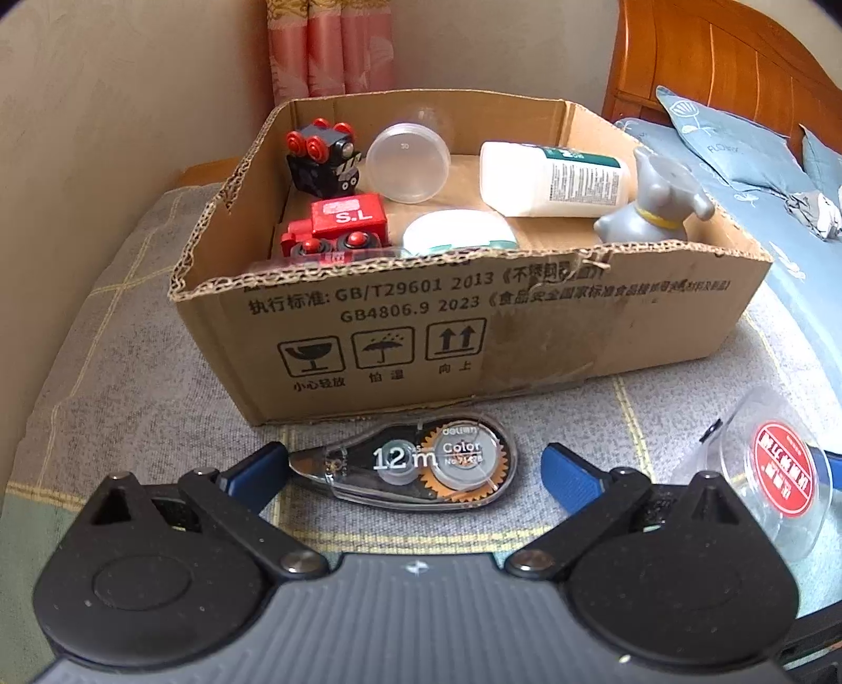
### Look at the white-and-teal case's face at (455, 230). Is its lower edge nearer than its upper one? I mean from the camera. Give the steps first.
Normal (right, down, forward): [-0.06, -0.64, -0.77]
Result: Yes

